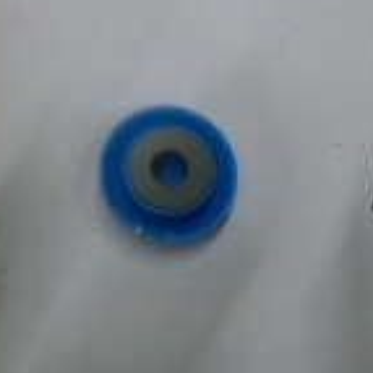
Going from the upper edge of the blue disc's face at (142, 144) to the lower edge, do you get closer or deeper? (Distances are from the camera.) Closer.
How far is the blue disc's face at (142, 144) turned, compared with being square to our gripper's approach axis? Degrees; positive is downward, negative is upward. -36
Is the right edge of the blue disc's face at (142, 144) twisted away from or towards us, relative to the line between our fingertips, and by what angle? 4° away from us.
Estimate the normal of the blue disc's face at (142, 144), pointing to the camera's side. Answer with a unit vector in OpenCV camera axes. (0.14, -0.28, -0.95)
